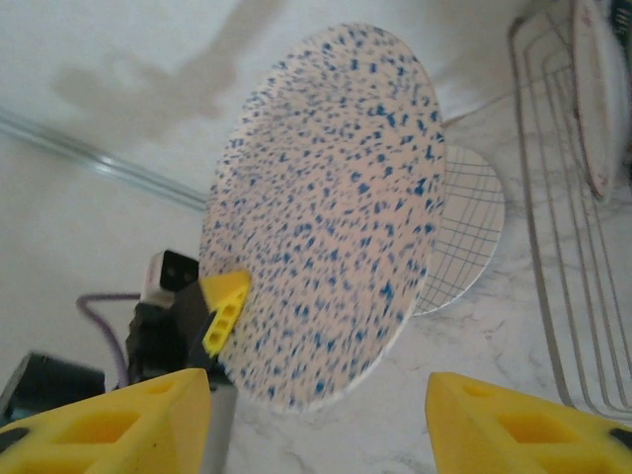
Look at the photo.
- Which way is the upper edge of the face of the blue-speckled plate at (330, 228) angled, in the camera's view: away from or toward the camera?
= Away from the camera.
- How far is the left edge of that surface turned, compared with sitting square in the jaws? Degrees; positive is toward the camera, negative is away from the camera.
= -50
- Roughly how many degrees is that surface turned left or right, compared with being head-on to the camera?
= Left by 50°.
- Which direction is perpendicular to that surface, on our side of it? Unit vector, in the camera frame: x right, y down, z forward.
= (-0.77, -0.18, -0.61)
